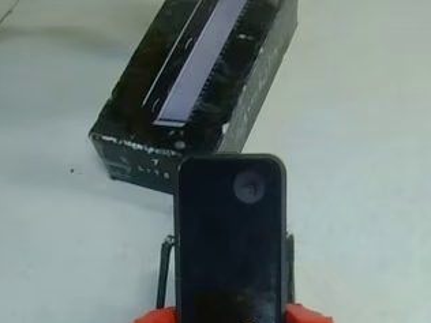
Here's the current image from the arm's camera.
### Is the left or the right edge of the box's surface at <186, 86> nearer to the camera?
the right edge

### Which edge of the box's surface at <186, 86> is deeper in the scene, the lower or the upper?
the upper edge

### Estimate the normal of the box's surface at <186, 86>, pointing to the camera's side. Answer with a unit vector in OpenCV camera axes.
[-0.12, -0.67, -0.74]

